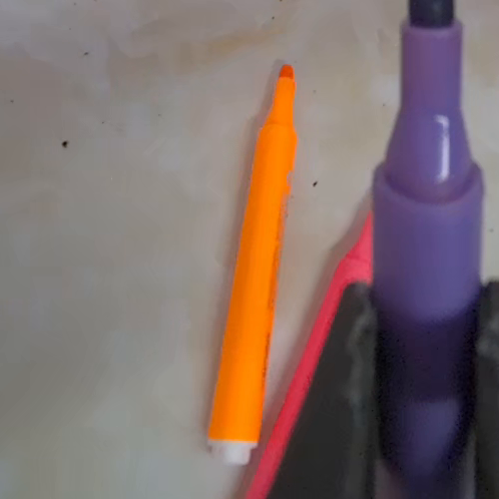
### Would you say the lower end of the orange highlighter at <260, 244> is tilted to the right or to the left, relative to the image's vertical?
To the left.

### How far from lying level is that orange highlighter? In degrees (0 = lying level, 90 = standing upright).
1 degree.

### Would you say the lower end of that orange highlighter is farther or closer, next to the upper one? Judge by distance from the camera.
Closer.

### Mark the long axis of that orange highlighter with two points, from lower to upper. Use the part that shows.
<228, 464> and <286, 65>

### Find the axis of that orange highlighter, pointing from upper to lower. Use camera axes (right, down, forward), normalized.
x=-0.12, y=0.97, z=-0.20

